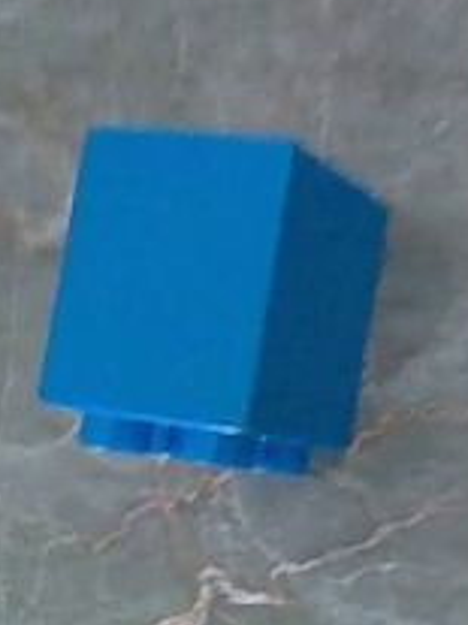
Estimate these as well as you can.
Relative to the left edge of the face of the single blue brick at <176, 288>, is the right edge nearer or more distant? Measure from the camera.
nearer
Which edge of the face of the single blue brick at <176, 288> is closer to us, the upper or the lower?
lower
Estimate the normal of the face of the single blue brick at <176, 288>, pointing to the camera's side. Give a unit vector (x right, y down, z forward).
[-0.49, -0.19, -0.85]
